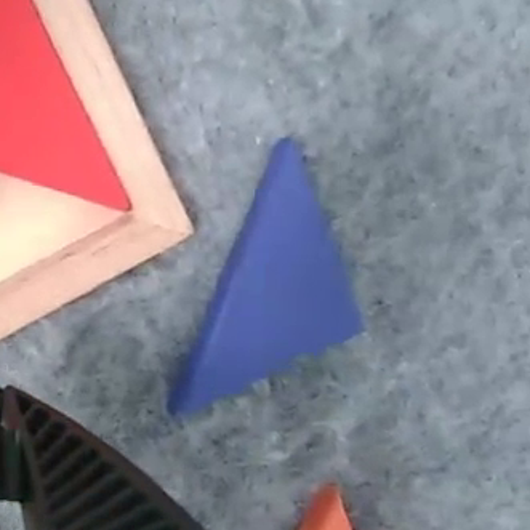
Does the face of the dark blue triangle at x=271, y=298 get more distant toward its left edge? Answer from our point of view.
no
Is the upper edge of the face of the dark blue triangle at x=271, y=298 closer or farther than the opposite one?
closer
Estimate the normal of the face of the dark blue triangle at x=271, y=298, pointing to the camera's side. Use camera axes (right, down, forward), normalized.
(0.38, 0.10, -0.92)
